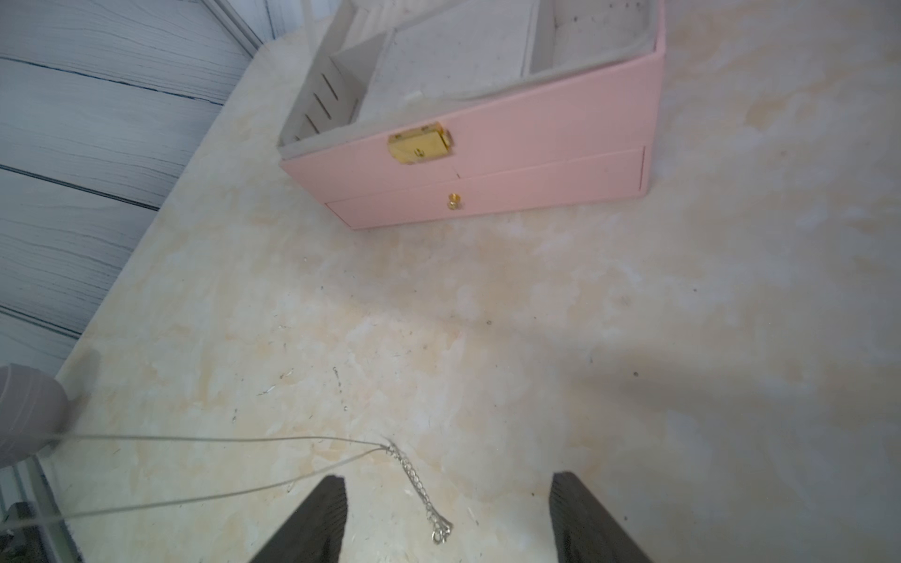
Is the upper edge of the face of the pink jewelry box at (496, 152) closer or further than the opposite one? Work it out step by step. Normal (right, down, forward): [-0.20, 0.90, -0.37]
Result: closer
